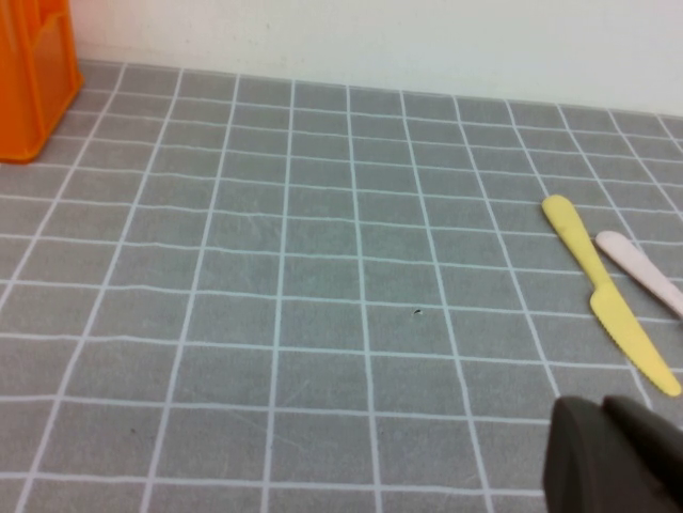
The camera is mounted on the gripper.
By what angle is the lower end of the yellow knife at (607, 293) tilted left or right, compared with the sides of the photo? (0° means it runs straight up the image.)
29° right

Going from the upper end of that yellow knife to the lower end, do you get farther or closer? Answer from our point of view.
Closer

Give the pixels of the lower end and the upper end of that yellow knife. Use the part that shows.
(665, 400) and (552, 195)

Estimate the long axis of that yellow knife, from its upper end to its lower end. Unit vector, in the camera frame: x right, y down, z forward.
[0.15, 0.73, -0.67]

